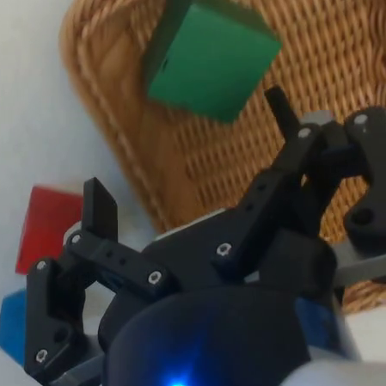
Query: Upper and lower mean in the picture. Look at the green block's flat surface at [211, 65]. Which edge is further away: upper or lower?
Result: lower
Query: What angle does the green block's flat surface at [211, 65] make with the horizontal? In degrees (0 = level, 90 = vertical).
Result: 7 deg
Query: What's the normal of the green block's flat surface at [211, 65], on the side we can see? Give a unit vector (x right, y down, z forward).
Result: x=0.06, y=0.71, z=-0.70
